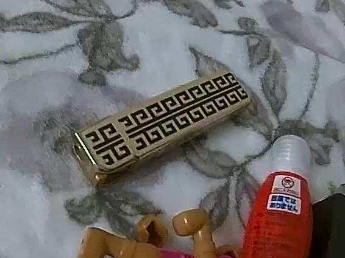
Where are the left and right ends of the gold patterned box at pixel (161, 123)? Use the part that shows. (79, 164) and (243, 84)
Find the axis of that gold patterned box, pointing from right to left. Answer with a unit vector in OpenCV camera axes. [-0.76, 0.39, -0.51]
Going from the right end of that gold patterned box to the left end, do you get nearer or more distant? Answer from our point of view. nearer
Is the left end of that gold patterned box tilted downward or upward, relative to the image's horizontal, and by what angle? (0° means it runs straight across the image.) 26° downward
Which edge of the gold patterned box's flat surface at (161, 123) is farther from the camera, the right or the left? the right edge
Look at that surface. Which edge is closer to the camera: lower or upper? the lower edge
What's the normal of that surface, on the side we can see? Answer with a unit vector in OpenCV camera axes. [0.32, -0.46, -0.83]
